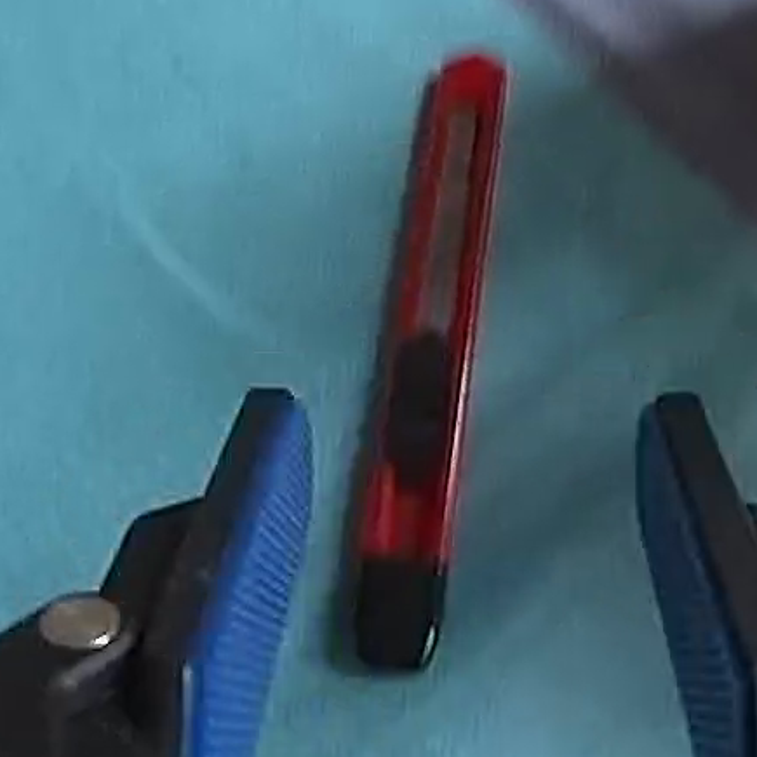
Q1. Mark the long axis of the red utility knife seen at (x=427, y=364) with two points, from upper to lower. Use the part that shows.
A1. (x=476, y=52) and (x=381, y=674)

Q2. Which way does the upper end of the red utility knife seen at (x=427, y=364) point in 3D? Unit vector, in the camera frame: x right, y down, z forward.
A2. x=0.16, y=-0.88, z=0.44

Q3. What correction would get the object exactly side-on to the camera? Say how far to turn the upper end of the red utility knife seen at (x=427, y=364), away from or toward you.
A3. Turn it toward me by 30°.

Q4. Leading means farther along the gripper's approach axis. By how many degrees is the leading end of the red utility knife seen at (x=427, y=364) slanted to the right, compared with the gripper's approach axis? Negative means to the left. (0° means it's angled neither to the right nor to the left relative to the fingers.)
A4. 8

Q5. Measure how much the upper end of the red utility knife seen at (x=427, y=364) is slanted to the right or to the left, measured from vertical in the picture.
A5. Right by 9°.

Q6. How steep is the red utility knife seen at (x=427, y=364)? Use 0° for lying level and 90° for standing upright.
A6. 4°.

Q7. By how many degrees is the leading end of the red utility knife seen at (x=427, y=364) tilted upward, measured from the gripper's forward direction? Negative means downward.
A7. 36

